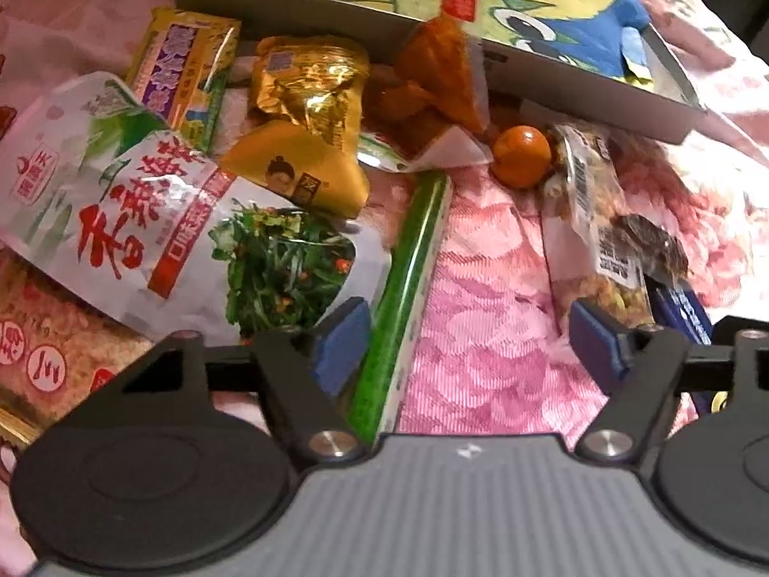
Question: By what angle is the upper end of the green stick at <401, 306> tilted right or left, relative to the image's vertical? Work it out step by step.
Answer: Ends: upper <436, 170>; lower <368, 442>
Result: Right by 14°.

